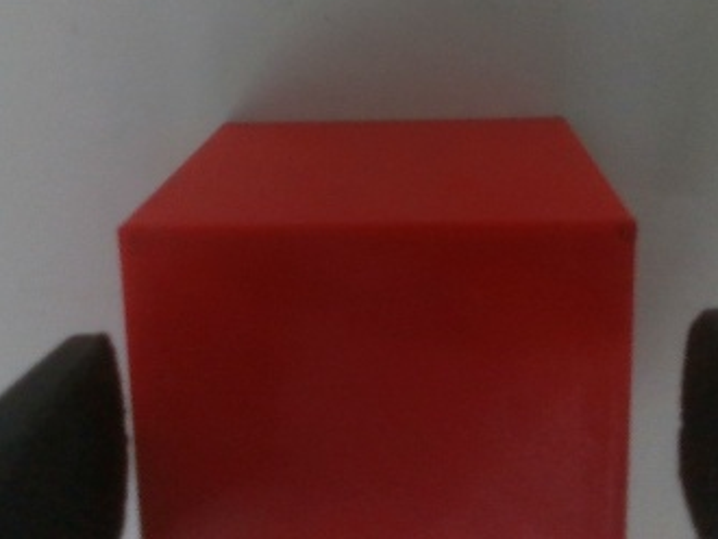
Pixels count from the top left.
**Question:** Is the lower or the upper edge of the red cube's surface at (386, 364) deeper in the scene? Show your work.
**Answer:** Normal (right, down, forward): [-0.05, 0.31, -0.95]
Result: The lower edge.

